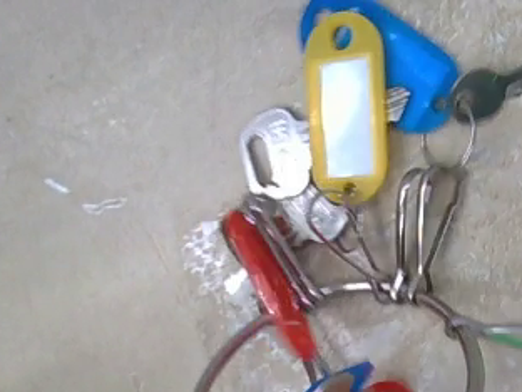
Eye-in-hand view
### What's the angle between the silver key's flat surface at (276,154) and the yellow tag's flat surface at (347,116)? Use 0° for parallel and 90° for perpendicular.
4 degrees

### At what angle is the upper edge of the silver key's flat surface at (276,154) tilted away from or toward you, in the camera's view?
2 degrees toward me

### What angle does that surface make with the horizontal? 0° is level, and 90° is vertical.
1 degree

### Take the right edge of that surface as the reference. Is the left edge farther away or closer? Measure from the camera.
Farther away

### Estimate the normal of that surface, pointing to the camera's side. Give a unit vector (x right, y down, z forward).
[-0.39, 0.09, -0.92]

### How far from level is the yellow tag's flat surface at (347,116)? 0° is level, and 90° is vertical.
4 degrees

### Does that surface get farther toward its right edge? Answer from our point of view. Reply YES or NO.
NO

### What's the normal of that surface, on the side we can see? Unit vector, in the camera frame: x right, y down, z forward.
[-0.32, 0.10, -0.94]

